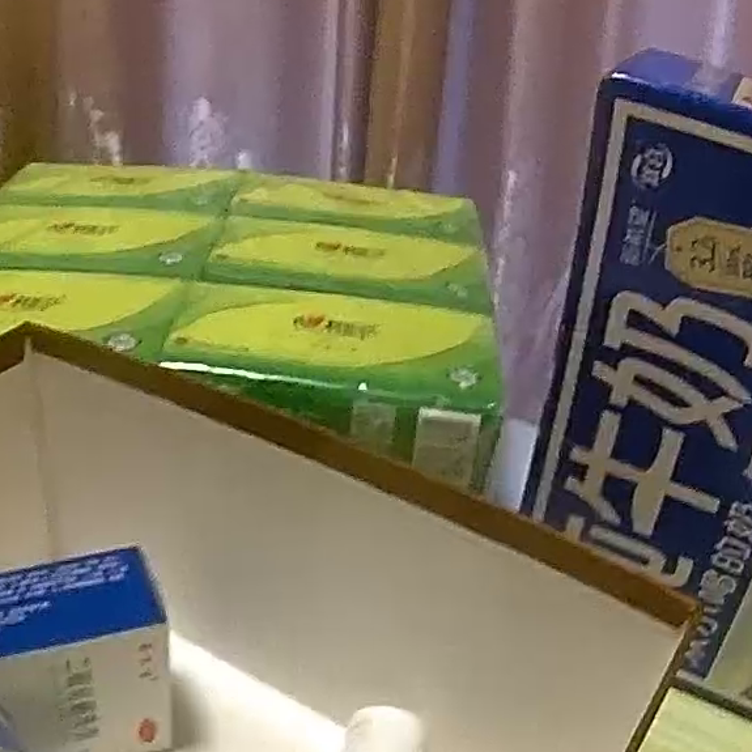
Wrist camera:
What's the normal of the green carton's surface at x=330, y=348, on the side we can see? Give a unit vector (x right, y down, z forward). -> (0.12, -0.85, -0.51)
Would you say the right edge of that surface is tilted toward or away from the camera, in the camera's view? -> Away from the camera.
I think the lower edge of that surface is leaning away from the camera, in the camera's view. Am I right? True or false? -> False.
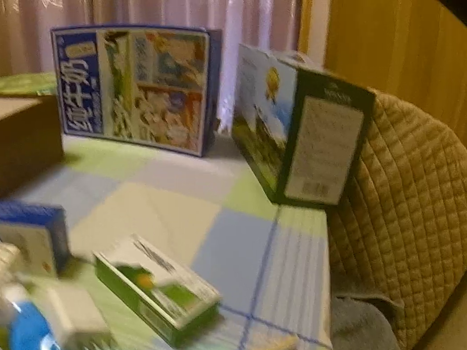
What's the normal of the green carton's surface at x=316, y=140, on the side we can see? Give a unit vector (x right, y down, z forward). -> (0.20, 0.46, -0.87)
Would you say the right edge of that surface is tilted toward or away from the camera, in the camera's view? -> Away from the camera.
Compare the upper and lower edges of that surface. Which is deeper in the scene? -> The lower edge.
